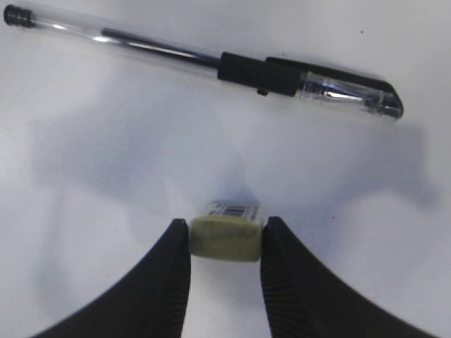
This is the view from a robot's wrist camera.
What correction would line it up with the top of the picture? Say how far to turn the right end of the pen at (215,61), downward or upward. turn it upward by 14 deg
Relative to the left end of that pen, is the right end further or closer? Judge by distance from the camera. closer
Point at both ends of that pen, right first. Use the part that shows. (404,107) and (4,10)
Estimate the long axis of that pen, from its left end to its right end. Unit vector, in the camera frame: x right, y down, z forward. x=0.96, y=0.27, z=-0.12
